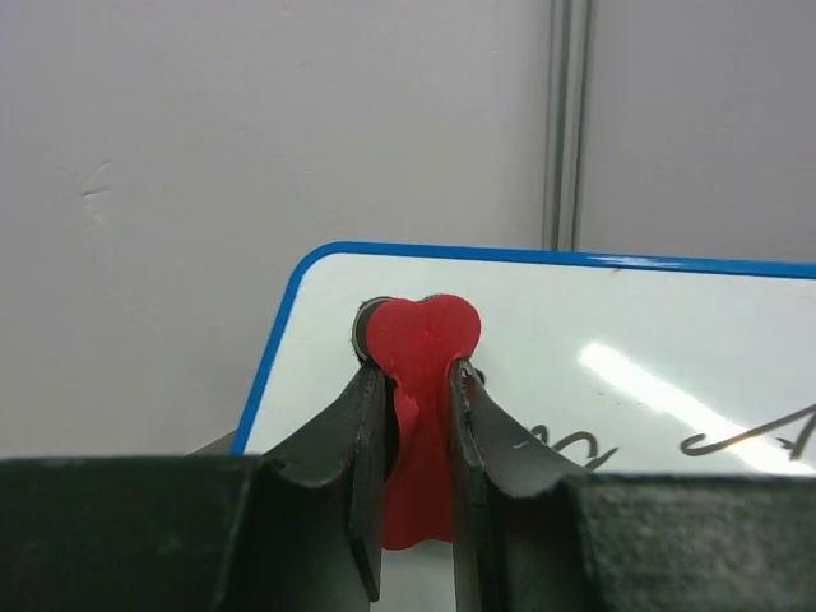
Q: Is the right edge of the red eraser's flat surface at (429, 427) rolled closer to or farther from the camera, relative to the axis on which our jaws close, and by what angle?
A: Farther by 6 degrees.
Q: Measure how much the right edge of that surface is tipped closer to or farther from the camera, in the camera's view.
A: Farther by 7 degrees.
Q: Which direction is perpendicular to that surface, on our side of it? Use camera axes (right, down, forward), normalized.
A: [0.08, -0.18, -0.98]
